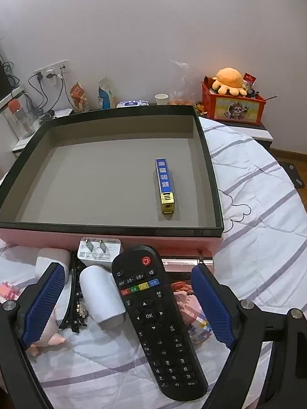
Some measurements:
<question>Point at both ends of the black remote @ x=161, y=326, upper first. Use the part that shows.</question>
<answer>x=132, y=247 and x=190, y=401</answer>
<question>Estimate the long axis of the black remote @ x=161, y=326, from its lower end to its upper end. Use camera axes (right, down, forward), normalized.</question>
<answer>[-0.37, -0.88, 0.30]</answer>
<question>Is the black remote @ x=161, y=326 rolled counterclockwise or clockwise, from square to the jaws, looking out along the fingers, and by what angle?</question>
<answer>CCW by 23 degrees</answer>
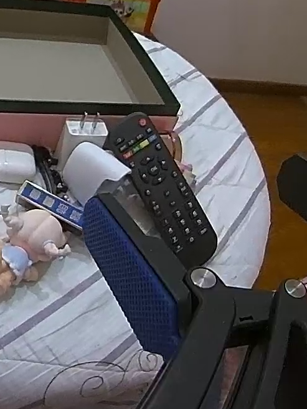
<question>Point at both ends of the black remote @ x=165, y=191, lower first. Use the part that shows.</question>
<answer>x=203, y=263 and x=121, y=120</answer>
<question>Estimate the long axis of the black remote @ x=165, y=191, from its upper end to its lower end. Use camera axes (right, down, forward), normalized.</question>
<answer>[0.53, 0.85, 0.01]</answer>
